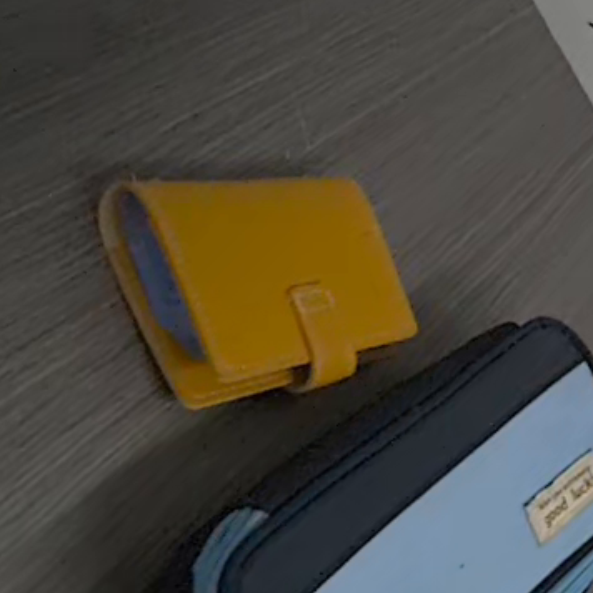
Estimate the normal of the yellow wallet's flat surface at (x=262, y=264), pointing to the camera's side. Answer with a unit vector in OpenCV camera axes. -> (0.64, -0.38, -0.67)
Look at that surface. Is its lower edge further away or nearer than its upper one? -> Nearer
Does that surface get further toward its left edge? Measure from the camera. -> No
